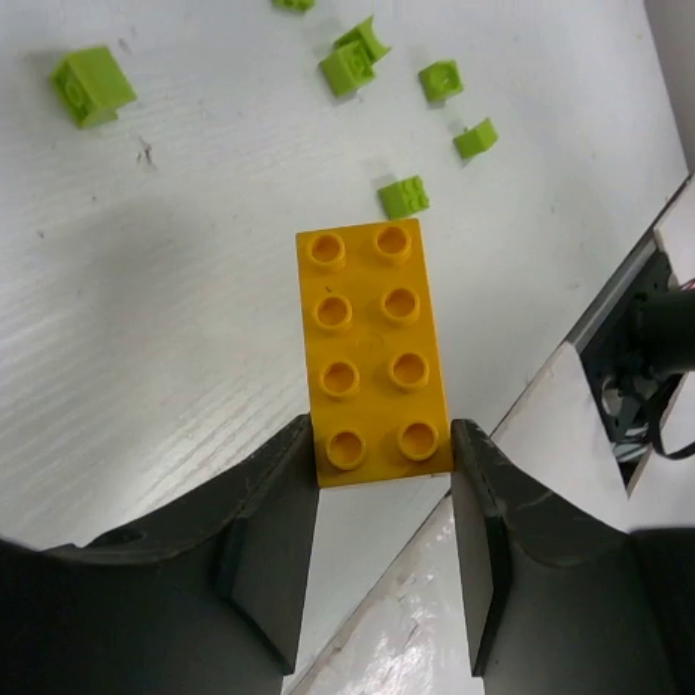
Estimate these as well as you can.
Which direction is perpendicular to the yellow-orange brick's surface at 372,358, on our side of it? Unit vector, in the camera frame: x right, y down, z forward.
[-0.11, -0.27, -0.96]
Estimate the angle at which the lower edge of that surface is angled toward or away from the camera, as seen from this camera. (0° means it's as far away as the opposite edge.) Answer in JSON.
{"direction": "toward", "degrees": 15}
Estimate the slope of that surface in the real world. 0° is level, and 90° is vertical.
47 deg
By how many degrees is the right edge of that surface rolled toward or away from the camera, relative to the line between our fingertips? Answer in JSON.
{"direction": "none", "degrees": 0}
